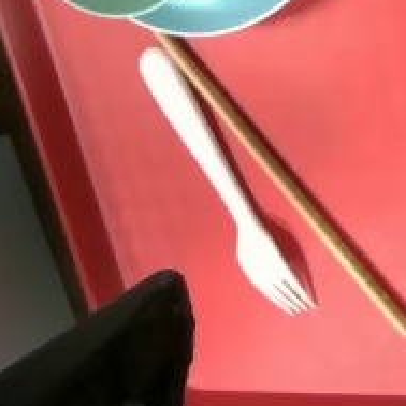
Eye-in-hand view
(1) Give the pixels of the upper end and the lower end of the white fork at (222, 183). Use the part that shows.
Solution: (149, 48) and (296, 318)
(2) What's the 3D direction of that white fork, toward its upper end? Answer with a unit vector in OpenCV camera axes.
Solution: [-0.48, -0.87, -0.07]
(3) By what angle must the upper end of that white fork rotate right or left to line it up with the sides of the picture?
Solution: Turn it 29 degrees right.
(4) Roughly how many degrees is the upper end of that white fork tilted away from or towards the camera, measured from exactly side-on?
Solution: 3 degrees towards.
